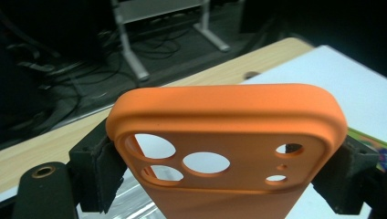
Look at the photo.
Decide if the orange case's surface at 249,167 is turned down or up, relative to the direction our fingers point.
Down
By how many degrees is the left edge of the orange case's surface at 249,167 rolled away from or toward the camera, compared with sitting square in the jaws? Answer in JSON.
{"direction": "away", "degrees": 6}
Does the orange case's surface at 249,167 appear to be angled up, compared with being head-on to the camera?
No
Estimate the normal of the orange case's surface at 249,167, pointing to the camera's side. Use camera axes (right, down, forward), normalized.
(-0.10, 0.69, -0.72)
